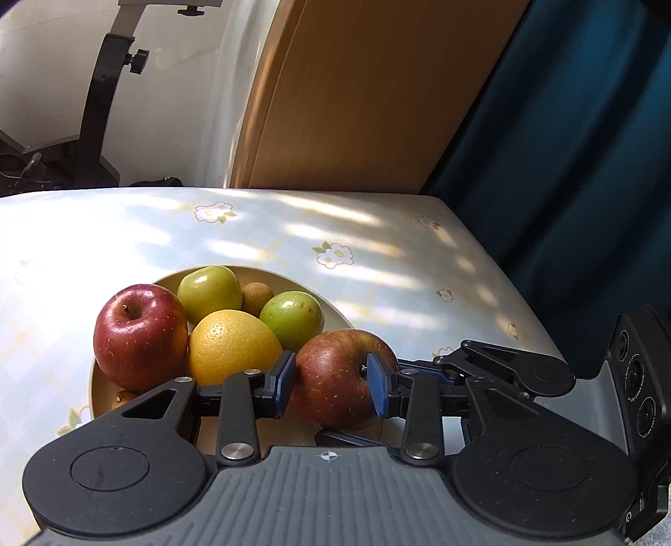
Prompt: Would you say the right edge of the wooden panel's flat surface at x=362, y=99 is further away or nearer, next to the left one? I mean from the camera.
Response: further away

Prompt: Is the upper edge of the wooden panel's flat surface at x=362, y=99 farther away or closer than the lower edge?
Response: closer

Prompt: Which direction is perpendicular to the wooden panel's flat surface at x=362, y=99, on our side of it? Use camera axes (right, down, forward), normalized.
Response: x=0.37, y=0.76, z=-0.54

